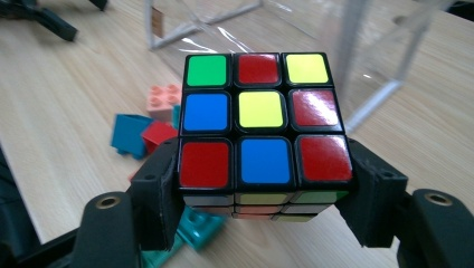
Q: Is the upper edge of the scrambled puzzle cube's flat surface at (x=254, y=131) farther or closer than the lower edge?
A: farther
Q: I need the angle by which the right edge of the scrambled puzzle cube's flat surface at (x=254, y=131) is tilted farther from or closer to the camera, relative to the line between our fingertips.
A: 1 deg closer
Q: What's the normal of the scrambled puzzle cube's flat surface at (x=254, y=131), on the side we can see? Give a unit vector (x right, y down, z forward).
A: [-0.01, -0.44, -0.90]
